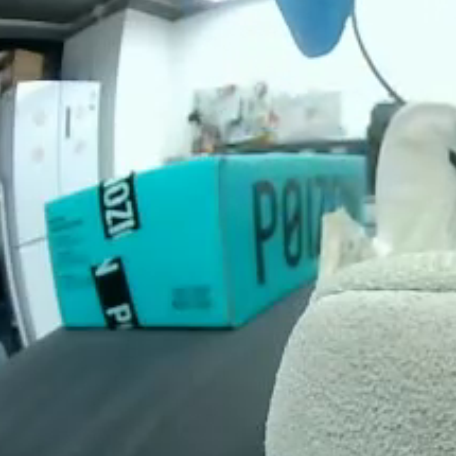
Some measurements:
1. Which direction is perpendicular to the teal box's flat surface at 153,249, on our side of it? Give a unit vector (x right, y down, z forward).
[-0.54, 0.16, -0.83]
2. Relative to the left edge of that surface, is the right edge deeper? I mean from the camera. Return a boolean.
False
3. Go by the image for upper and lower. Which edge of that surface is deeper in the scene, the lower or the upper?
The lower edge
